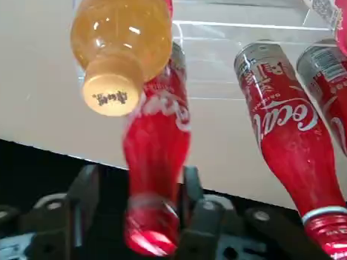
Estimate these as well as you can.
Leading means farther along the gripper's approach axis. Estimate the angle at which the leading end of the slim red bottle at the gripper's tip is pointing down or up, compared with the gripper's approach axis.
30° up

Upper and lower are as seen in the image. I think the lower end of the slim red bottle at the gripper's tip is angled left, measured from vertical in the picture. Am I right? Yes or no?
Yes

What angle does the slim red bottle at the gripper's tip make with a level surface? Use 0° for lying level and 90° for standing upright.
82°

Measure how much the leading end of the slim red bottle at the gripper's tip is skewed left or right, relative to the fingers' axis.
8° right

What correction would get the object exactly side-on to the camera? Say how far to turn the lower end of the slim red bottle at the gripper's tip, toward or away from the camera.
Turn it 48° away from the camera

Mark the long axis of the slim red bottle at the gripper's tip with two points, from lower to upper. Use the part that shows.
(141, 254) and (175, 44)

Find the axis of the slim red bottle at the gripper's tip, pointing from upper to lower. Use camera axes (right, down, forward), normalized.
[-0.09, 0.71, -0.70]

